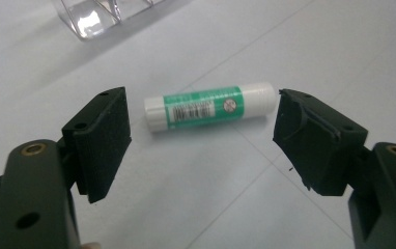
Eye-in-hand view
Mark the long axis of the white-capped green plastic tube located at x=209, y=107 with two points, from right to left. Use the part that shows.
x=275, y=96 and x=146, y=116
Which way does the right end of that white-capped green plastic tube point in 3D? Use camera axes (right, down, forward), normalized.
x=0.97, y=-0.16, z=0.16
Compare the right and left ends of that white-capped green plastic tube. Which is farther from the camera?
right
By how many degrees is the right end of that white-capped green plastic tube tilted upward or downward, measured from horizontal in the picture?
9 degrees up
